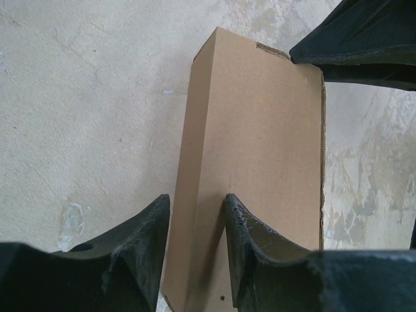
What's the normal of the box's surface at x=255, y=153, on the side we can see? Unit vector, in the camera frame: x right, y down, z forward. [0.38, -0.15, -0.91]
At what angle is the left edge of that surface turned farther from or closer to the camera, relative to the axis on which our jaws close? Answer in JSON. {"direction": "closer", "degrees": 22}
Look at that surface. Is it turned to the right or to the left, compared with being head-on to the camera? right
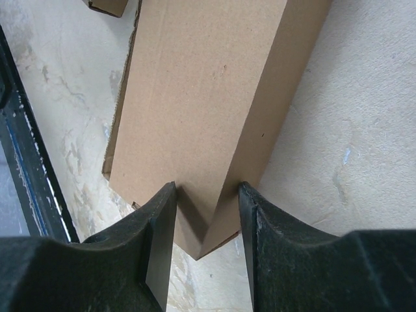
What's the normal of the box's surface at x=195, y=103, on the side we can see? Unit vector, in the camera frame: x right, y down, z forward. [-0.59, 0.08, -0.80]
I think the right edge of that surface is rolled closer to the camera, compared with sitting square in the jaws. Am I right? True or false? true
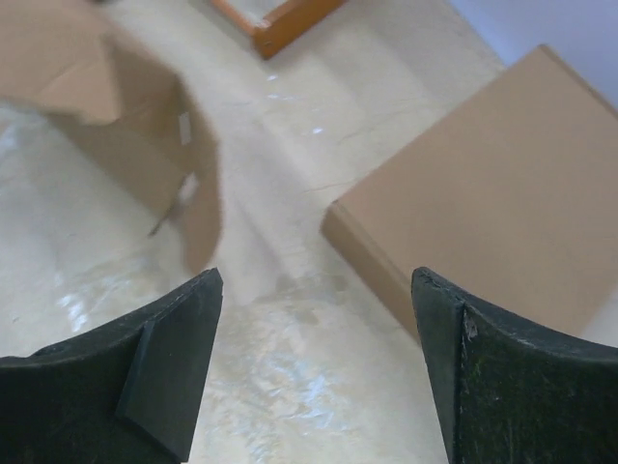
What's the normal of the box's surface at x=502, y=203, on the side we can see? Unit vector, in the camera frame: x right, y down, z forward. [0.10, -0.31, -0.95]
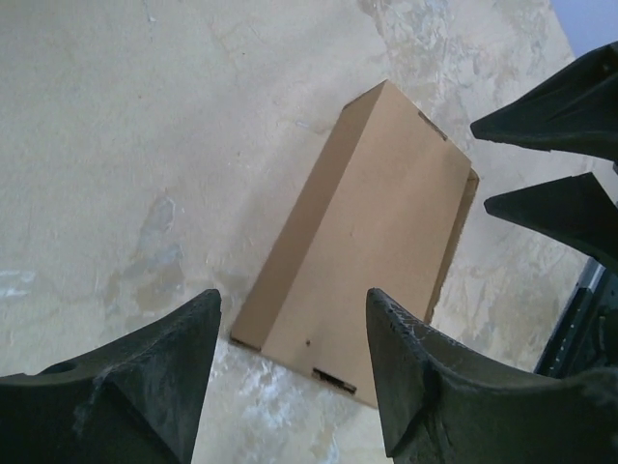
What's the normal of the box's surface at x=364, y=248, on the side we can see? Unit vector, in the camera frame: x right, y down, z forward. [0.49, -0.12, -0.86]
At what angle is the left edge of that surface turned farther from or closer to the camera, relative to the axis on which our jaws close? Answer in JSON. {"direction": "closer", "degrees": 29}
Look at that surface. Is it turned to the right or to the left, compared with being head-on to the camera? right
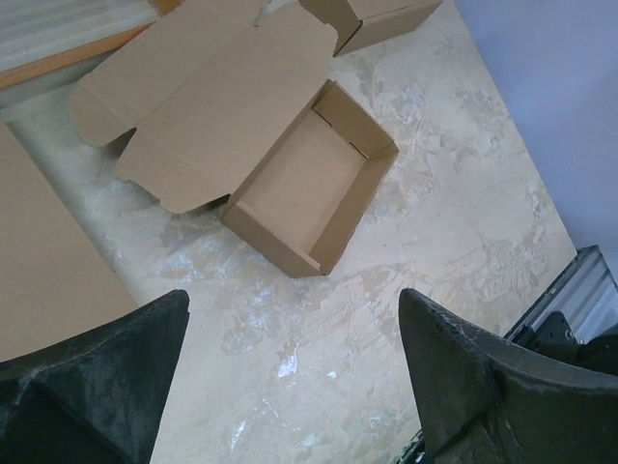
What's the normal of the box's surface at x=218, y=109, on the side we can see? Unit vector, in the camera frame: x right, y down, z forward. [0.38, -0.29, -0.88]
